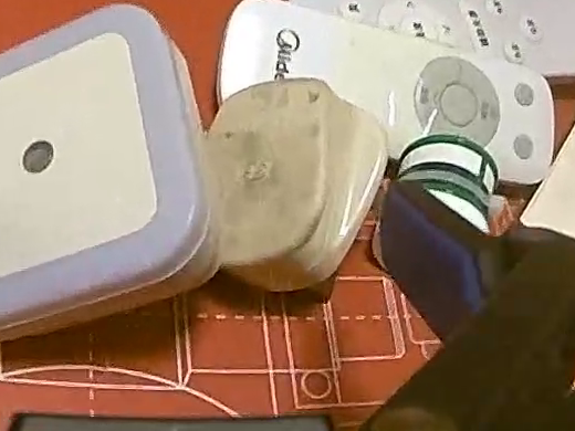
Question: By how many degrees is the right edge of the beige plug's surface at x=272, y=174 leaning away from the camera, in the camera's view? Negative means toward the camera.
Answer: -31

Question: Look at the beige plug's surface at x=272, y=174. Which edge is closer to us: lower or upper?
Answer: the lower edge

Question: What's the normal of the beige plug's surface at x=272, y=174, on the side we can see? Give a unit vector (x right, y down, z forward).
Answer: [-0.46, -0.35, -0.82]

